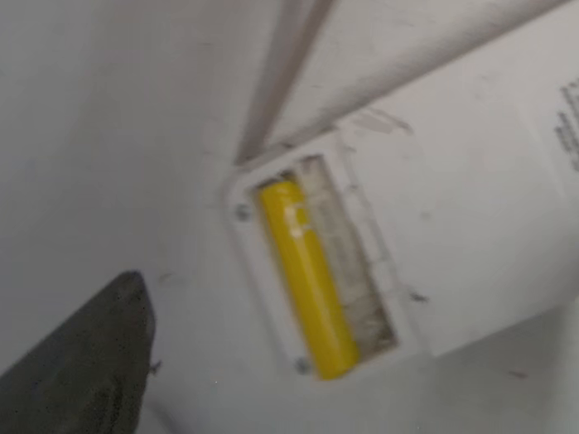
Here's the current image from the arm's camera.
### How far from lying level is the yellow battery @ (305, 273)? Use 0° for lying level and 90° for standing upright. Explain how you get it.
Ends: upper (273, 182); lower (341, 375)
Axis, lower to upper (right, down, forward): x=-0.39, y=-0.92, z=-0.11
Up: x=-0.37, y=0.30, z=-0.88
Result: 2 deg.

